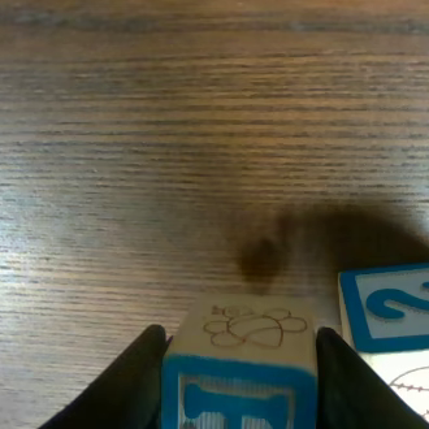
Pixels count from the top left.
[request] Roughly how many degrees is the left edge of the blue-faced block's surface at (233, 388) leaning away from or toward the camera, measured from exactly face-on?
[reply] away from the camera by 10°
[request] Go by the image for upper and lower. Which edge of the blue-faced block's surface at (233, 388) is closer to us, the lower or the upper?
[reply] the upper edge
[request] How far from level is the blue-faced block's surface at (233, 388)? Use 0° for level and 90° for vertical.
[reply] 15°
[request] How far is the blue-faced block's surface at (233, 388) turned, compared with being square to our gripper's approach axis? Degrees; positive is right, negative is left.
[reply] -8
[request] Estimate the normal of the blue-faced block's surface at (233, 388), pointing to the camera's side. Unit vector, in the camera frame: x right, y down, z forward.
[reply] x=-0.19, y=0.22, z=-0.96
